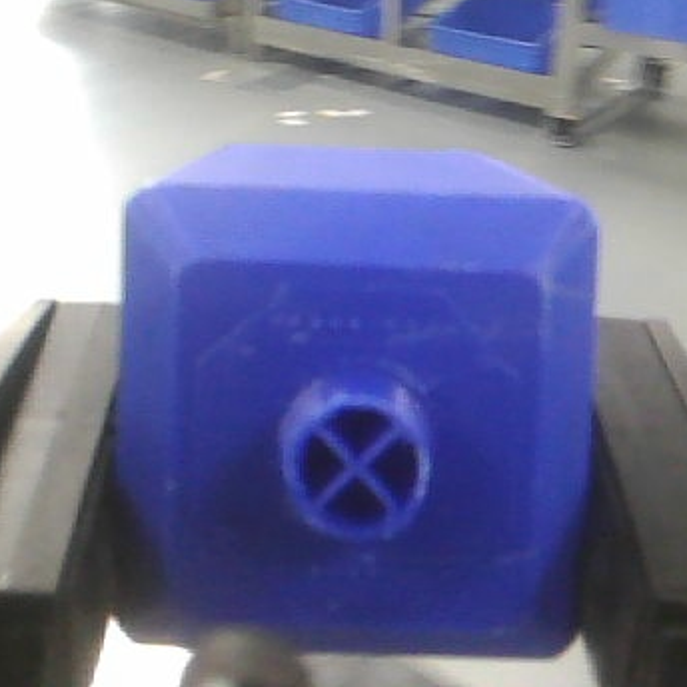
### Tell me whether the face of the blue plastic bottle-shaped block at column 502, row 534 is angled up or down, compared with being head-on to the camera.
down

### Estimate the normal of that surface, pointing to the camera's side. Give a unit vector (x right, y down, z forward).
(0.00, 0.38, -0.93)

